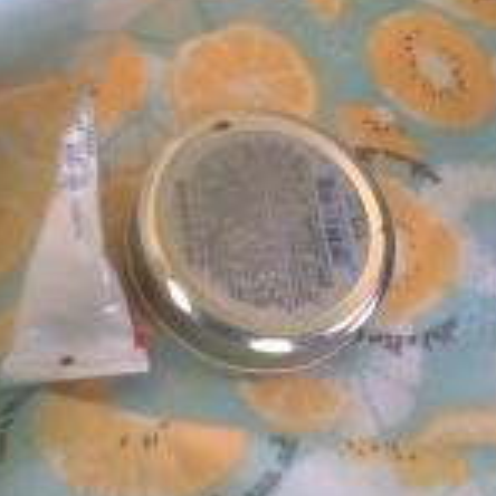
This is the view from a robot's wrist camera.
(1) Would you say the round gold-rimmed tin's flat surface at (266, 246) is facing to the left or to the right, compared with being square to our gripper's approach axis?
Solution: right
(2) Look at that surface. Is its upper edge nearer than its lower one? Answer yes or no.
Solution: no
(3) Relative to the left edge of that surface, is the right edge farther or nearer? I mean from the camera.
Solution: farther
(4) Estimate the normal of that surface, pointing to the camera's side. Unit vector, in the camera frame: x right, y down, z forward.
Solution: x=0.25, y=-0.38, z=-0.89
